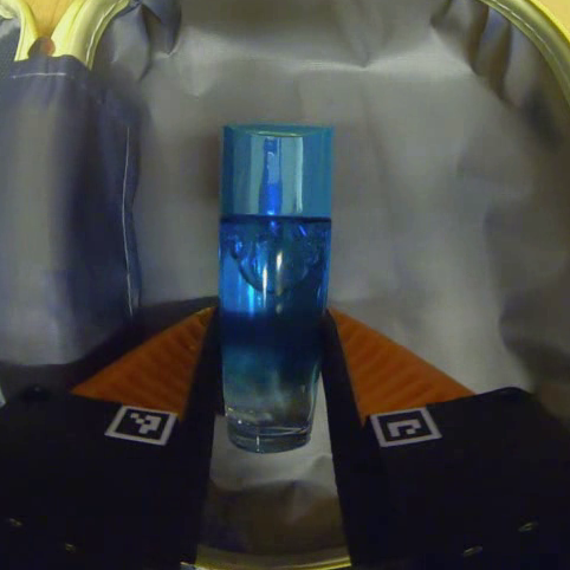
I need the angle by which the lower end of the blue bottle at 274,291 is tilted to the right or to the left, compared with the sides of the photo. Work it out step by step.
Ends: lower 270,453; upper 278,125
Result: 1 degree to the left

